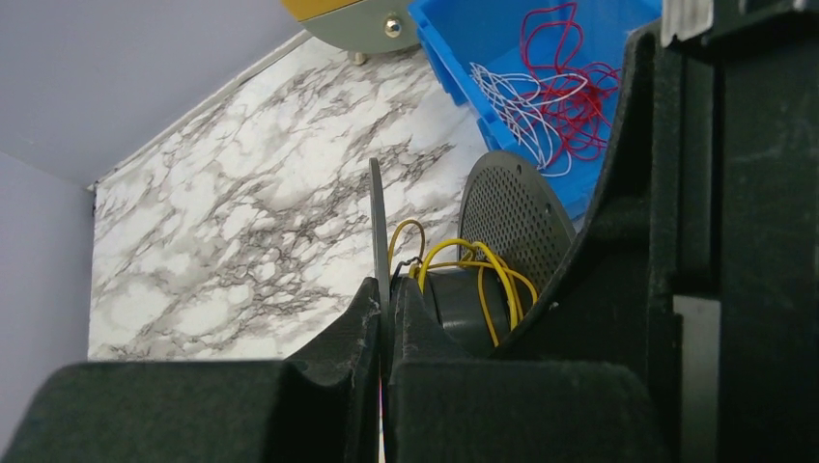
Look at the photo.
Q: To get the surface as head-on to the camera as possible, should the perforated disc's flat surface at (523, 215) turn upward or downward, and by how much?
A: turn it 5° down
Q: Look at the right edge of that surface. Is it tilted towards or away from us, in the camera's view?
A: towards
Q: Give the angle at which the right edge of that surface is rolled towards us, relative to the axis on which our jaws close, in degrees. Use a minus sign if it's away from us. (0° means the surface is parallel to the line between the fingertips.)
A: 78
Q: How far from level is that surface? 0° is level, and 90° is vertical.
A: 56°
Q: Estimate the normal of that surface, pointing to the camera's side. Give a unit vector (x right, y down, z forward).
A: x=-0.98, y=-0.03, z=-0.20
